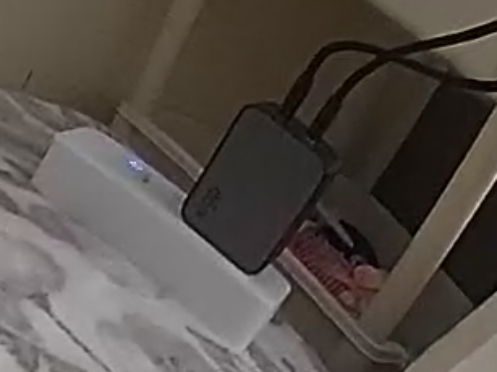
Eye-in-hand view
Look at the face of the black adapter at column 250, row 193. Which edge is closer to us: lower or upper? upper
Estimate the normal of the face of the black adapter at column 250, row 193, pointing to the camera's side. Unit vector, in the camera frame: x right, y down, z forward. x=-0.22, y=0.19, z=-0.96
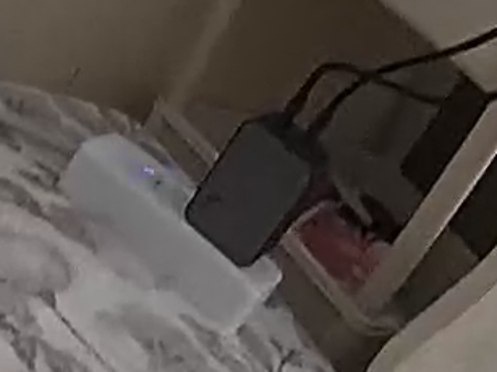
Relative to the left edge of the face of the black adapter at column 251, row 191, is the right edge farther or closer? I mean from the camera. closer
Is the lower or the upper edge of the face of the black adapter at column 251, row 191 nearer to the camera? upper
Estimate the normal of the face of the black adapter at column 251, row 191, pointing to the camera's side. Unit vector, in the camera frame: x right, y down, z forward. x=-0.30, y=0.21, z=-0.93
